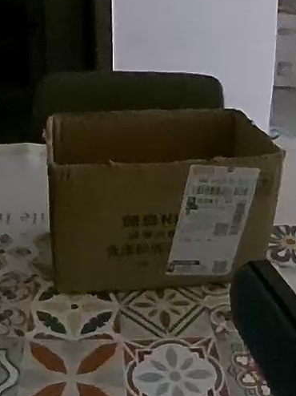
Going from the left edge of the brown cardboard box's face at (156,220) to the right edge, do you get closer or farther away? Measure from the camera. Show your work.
Normal (right, down, forward): x=0.18, y=0.48, z=-0.86
Result: Farther away.
